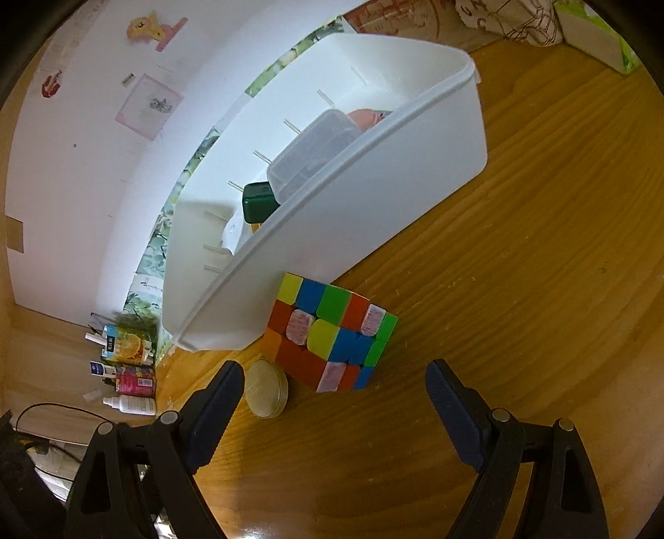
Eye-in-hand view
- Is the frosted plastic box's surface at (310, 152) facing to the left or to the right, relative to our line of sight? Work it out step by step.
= Normal (right, down, forward): [-0.51, -0.12, -0.85]
Result: To the left.
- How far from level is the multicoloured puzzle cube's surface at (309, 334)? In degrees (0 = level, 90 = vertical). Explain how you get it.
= Normal (right, down, forward): [-0.60, -0.30, -0.74]
Up: [-0.60, -0.31, -0.74]
Result: 0°.
